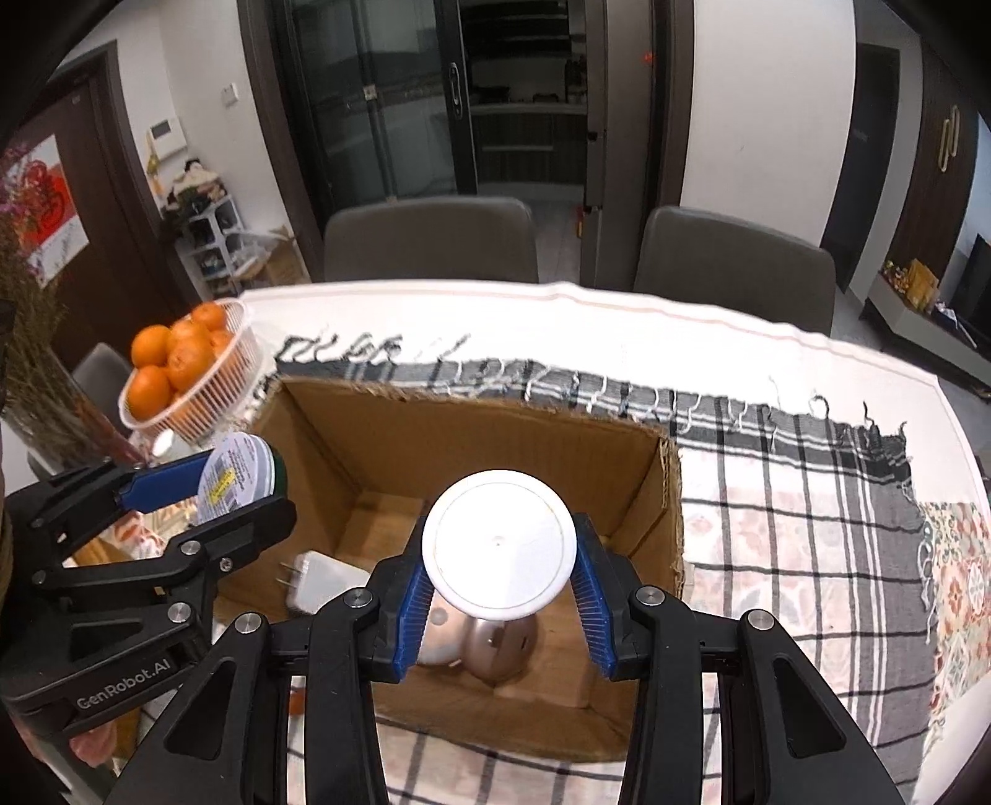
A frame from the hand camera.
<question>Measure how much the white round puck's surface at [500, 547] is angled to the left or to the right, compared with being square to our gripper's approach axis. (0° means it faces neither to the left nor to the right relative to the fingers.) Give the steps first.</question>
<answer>Normal (right, down, forward): x=-0.11, y=-0.55, z=-0.83
Fingers: x=0.01, y=-0.20, z=0.98
Result: left by 8°</answer>
